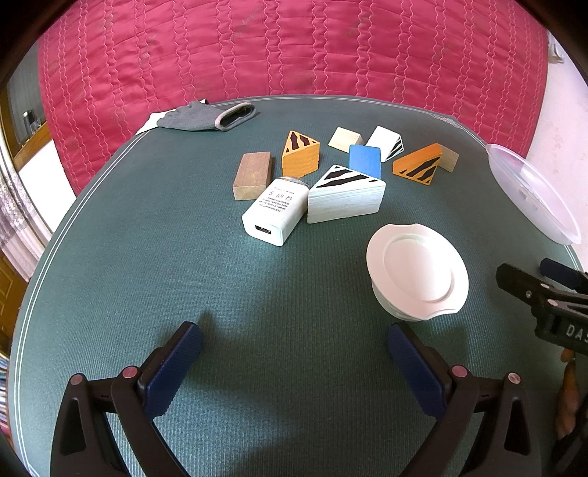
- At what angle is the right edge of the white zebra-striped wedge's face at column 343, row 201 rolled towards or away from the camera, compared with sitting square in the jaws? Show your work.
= Normal (right, down, forward): x=0.22, y=0.70, z=-0.68
Line between the fingertips: x=1.00, y=0.01, z=0.01
Result: away by 13°
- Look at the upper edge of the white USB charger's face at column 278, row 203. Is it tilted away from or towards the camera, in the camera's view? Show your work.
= Normal (right, down, forward): x=-0.03, y=-0.60, z=-0.80
Result: away
